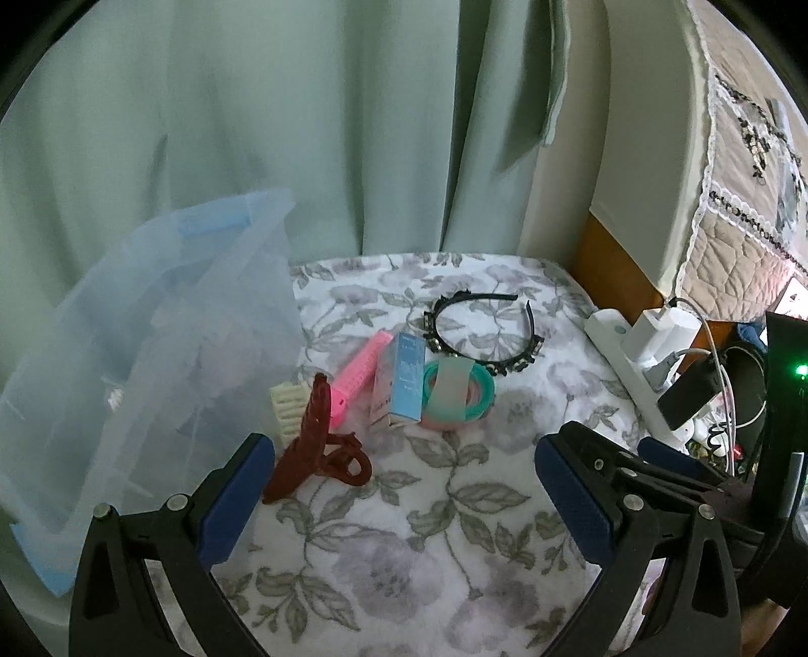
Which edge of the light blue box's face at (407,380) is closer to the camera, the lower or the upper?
lower

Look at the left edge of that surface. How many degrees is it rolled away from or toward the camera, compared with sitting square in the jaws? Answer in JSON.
{"direction": "toward", "degrees": 28}

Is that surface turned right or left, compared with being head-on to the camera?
right

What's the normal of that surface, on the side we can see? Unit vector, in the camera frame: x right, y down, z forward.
(0.48, -0.46, -0.74)

